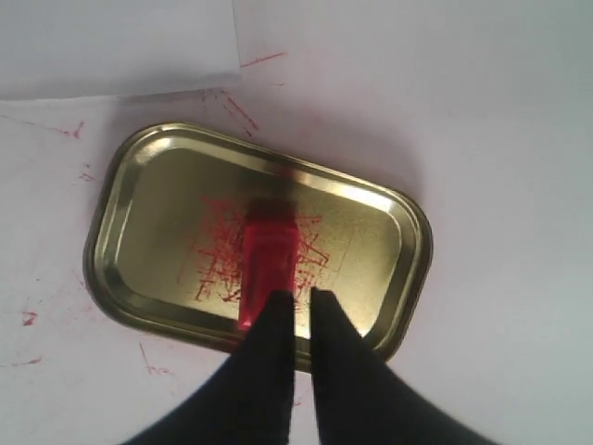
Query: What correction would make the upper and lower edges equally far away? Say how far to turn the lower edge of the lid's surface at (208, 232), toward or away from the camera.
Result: turn it toward the camera by 11°
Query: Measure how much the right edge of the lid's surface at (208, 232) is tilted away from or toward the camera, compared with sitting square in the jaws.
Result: away from the camera by 6°
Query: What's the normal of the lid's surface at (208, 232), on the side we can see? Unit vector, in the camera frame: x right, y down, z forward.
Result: x=0.12, y=0.18, z=-0.98
